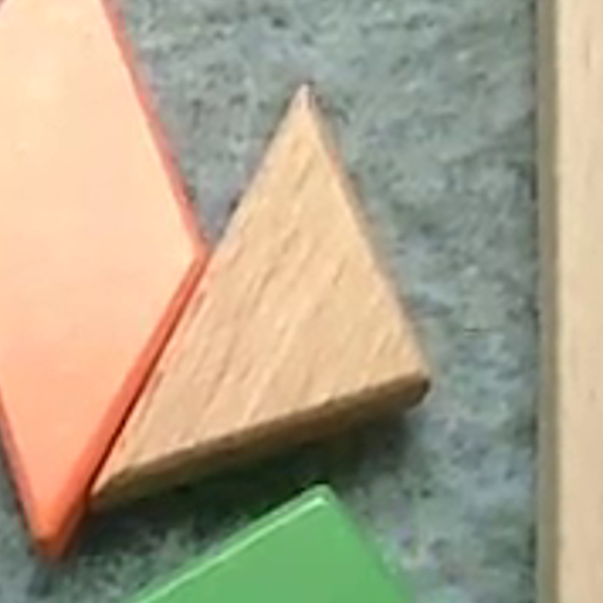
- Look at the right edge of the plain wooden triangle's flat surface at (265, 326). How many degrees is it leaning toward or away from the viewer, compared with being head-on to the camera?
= 2° away from the viewer
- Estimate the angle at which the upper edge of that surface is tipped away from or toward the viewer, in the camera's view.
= 25° away from the viewer
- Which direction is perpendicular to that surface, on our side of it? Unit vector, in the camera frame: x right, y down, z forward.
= (0.06, -0.43, -0.90)
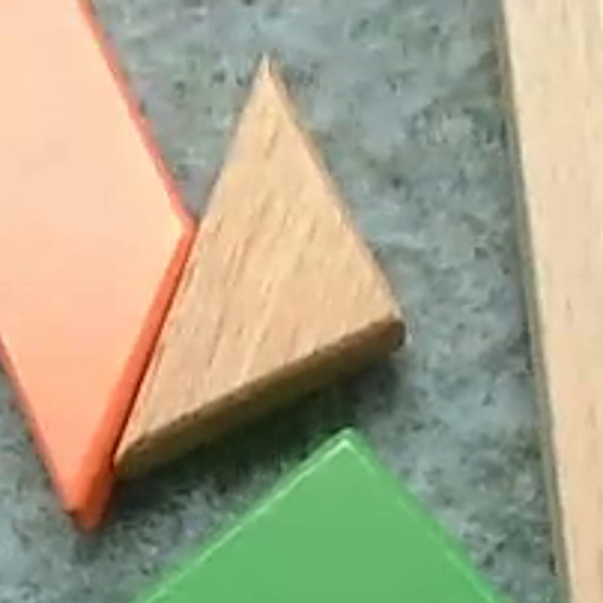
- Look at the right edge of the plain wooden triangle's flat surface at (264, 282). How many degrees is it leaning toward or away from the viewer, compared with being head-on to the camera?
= 8° toward the viewer
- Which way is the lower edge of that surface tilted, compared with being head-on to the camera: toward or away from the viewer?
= Toward the viewer
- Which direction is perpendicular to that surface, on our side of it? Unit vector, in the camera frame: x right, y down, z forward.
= (-0.10, -0.42, -0.90)
